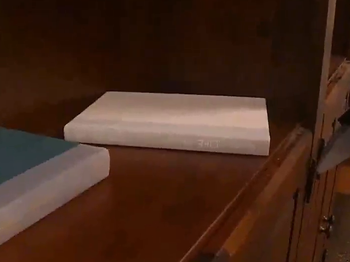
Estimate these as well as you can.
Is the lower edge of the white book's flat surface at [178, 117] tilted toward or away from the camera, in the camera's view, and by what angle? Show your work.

Normal (right, down, forward): [0.03, -0.95, -0.32]
Result: toward by 73 degrees

